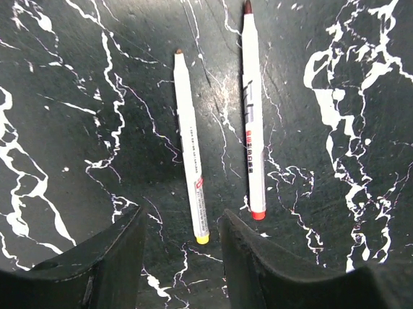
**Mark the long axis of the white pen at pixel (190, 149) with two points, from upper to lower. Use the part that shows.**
(177, 50) and (202, 244)

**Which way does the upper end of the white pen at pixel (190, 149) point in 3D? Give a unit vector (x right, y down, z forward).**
x=-0.10, y=-0.93, z=-0.36

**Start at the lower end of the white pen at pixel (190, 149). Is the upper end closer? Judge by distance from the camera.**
yep

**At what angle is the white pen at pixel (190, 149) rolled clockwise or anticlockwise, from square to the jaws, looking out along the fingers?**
8 deg anticlockwise

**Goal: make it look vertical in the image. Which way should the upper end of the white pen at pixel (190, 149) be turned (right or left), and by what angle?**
turn it 7 deg right

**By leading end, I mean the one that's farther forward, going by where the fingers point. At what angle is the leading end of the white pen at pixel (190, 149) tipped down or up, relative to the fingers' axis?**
65 deg up

